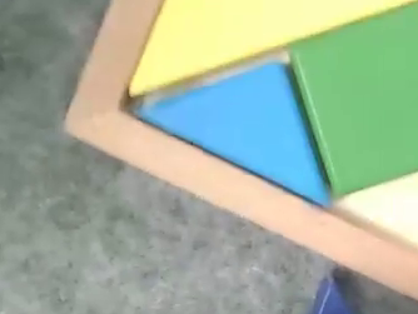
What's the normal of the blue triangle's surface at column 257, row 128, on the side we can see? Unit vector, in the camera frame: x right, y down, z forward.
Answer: (-0.14, 0.03, -0.99)
